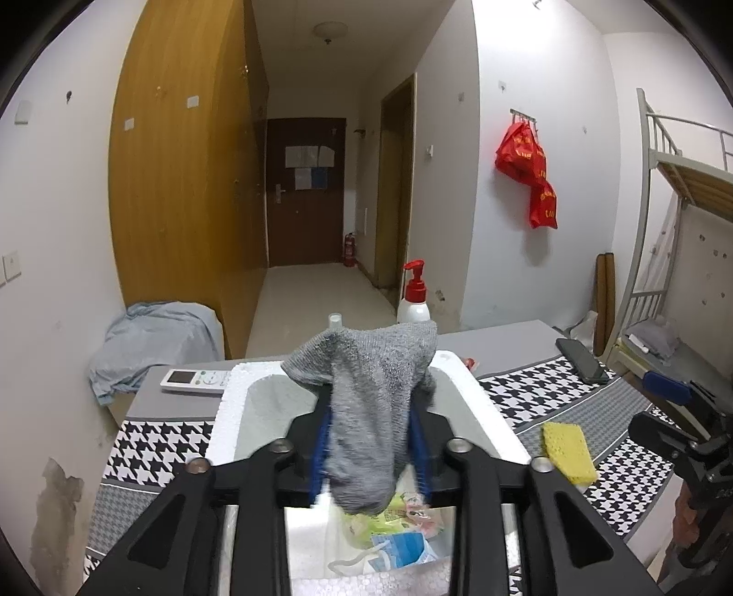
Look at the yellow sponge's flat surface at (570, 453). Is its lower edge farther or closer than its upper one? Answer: Closer
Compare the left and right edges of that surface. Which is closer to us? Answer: Left
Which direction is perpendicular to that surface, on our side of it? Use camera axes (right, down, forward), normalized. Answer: (0.11, -0.95, -0.30)
